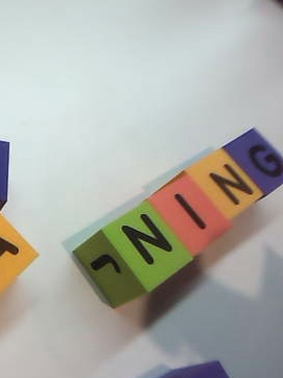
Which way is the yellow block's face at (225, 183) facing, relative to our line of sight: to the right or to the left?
to the right
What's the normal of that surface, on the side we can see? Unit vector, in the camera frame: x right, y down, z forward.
x=0.50, y=-0.45, z=-0.74
